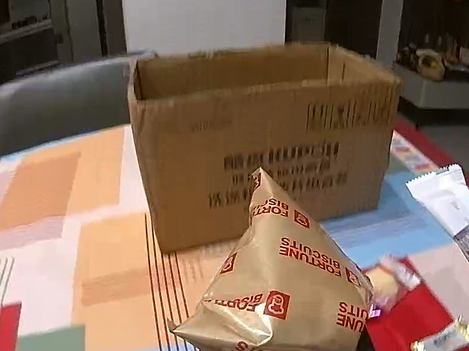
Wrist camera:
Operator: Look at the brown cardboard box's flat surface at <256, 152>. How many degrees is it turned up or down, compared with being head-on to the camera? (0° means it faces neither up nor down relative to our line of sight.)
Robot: Down by 30 degrees.
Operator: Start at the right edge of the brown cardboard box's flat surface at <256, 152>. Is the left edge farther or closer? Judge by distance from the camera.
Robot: Closer.
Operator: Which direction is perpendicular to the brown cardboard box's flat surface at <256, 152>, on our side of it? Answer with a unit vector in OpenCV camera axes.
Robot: x=0.24, y=0.52, z=-0.82
